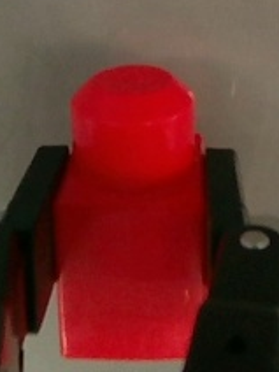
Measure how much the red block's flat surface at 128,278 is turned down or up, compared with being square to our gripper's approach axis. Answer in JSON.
{"direction": "none", "degrees": 0}
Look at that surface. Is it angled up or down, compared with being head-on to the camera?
down
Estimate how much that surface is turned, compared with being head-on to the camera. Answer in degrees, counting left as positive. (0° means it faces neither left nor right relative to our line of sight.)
10
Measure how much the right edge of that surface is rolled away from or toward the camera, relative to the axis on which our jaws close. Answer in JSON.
{"direction": "toward", "degrees": 5}
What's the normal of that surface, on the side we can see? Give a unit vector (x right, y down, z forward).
(-0.13, 0.40, -0.91)
